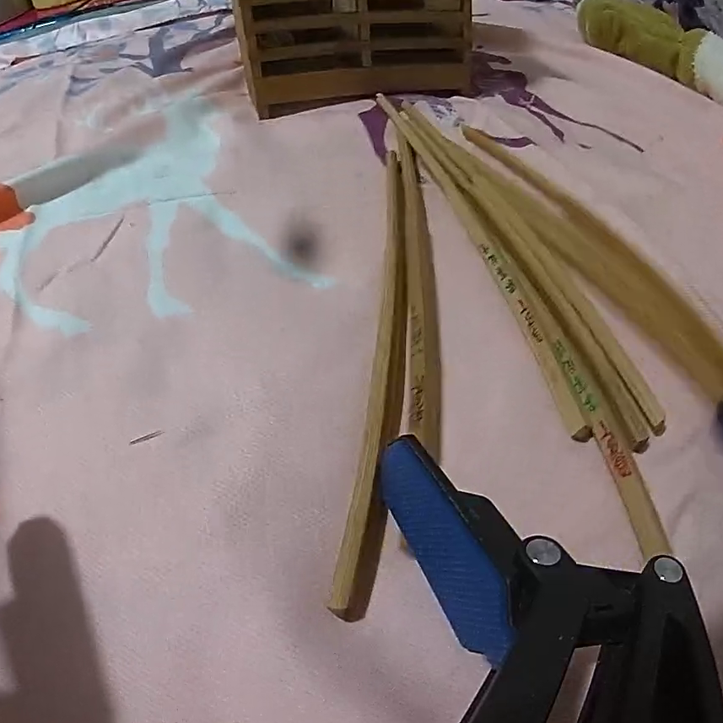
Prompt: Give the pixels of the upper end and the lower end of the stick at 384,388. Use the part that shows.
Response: 395,153 and 342,620

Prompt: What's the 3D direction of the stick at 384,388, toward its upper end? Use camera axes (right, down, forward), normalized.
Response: (0.10, -0.75, 0.66)

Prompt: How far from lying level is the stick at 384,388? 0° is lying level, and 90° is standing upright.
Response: 0°

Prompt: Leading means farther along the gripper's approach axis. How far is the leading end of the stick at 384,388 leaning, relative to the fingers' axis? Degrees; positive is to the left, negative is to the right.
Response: -23

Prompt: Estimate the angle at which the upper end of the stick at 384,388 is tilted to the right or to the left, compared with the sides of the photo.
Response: right by 6°

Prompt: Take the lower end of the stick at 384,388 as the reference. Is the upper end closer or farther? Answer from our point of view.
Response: farther

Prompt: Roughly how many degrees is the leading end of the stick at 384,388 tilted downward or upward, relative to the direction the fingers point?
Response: up by 30°

